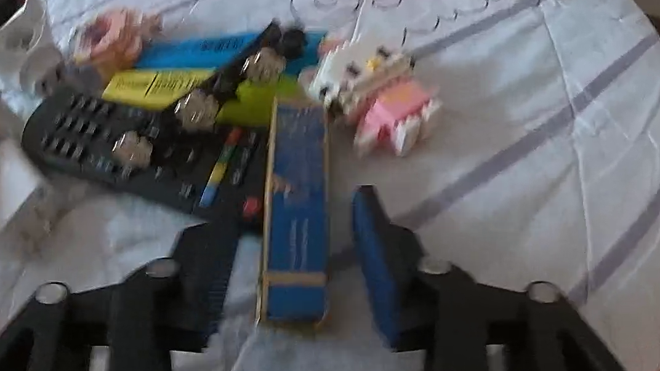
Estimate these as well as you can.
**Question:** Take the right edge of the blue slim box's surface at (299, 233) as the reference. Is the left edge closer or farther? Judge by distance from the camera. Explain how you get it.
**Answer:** Normal (right, down, forward): [0.20, -0.44, -0.88]
Result: Closer.

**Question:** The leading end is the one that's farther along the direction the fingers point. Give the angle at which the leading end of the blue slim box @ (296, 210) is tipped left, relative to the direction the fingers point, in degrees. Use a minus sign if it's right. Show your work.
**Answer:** Ends: upper (296, 96); lower (295, 323)
Axis, lower to upper (right, down, forward): [-0.04, -0.89, 0.45]
Fingers: [-0.09, -0.46, 0.88]
Result: 0

